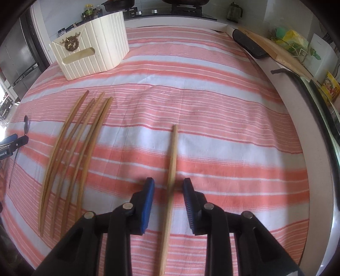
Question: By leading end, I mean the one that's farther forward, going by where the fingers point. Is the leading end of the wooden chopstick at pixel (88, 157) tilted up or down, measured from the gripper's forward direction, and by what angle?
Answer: Up by 50°

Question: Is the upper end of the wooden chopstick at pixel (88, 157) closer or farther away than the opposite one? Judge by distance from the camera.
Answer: Farther away

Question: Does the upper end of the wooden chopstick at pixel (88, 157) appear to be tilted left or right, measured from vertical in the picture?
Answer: Right

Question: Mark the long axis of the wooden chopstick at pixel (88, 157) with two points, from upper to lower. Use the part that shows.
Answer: (111, 97) and (77, 221)

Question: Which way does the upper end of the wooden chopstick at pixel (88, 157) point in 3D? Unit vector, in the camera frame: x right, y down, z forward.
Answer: x=0.08, y=-0.87, z=0.48

